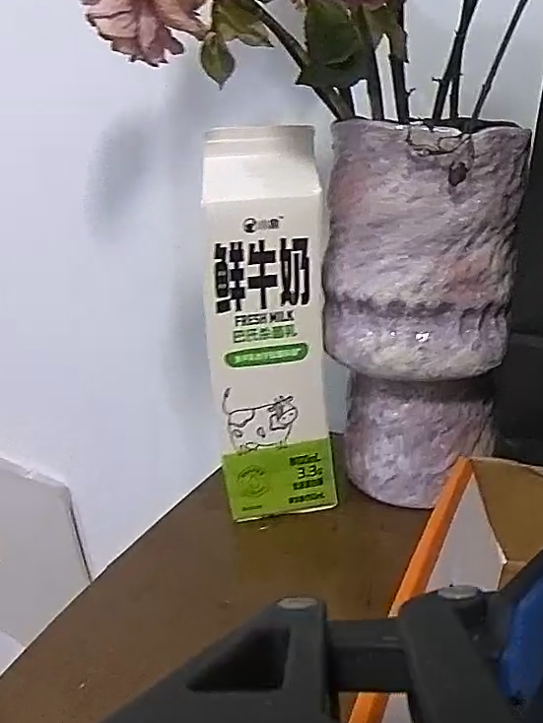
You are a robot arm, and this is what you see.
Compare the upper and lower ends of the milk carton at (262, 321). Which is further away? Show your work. Ends: upper (261, 126); lower (283, 514)
Axis, lower to upper (right, down, forward): x=-0.08, y=-0.95, z=-0.29
Result: lower
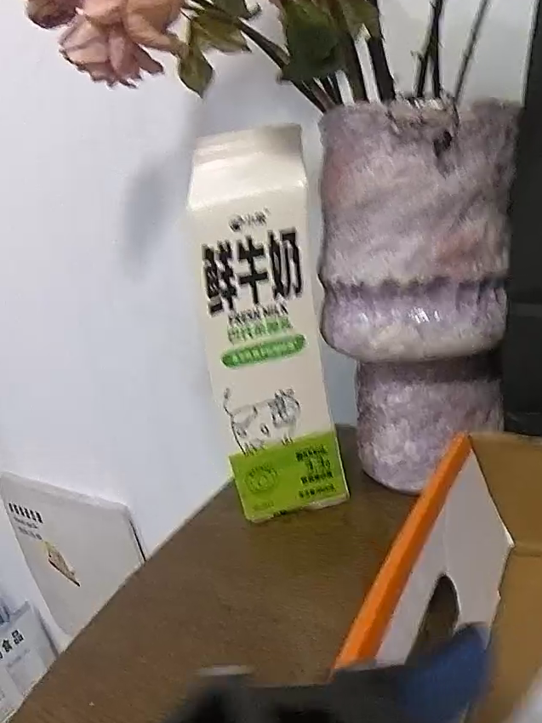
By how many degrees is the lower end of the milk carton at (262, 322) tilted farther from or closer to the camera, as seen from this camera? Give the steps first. Ends: lower (303, 513); upper (246, 129)
Axis, upper to lower (right, down, forward): x=0.20, y=0.95, z=0.25
Result: farther by 12 degrees
